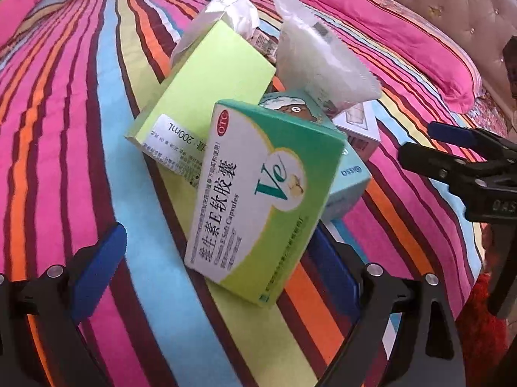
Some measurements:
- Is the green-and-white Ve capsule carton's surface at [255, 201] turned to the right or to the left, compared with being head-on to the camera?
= To the left
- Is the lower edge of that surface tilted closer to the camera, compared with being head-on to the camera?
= No
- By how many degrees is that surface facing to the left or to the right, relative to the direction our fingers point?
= 27° to the left
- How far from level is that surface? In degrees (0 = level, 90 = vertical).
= 55°
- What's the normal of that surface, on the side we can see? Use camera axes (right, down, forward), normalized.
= x=-0.27, y=0.28, z=-0.92
